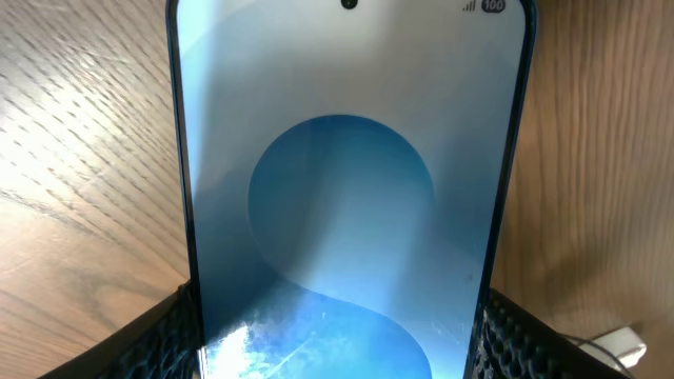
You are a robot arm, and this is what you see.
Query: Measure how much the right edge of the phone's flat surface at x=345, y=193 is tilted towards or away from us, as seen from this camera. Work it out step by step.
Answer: Normal (right, down, forward): [-0.02, 0.28, -0.96]
Result: 0°
